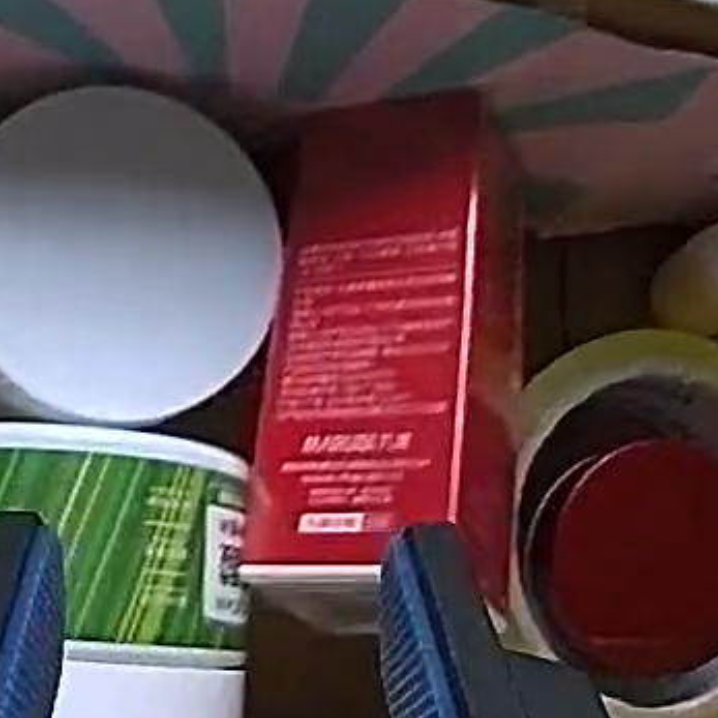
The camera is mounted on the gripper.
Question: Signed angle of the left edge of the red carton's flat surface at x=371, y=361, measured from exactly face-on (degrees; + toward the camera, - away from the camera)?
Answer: -21

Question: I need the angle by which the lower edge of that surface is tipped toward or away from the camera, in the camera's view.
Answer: 26° toward

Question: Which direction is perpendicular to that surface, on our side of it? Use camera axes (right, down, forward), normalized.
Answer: [-0.33, -0.42, -0.85]

